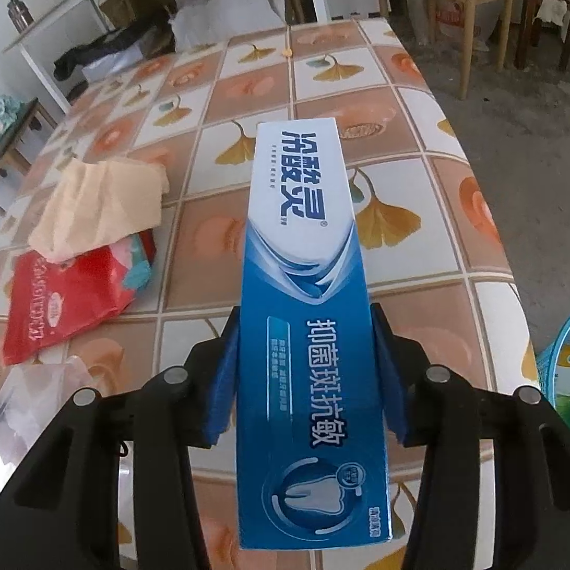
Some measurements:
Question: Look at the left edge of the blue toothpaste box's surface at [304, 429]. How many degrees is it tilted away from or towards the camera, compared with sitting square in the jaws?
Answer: 3° away from the camera

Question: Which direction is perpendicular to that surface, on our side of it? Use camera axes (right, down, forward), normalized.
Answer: x=-0.10, y=-0.48, z=-0.87

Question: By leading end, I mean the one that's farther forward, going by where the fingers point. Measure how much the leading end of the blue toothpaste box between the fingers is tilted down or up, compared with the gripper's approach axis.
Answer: 41° up

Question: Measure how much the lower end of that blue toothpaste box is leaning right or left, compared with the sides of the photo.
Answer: 1° right

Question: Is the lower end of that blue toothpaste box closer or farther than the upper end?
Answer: Closer

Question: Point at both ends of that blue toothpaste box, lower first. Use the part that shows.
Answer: [311, 550] and [301, 119]

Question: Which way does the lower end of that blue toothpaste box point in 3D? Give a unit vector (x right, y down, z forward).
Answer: x=-0.01, y=0.90, z=-0.43

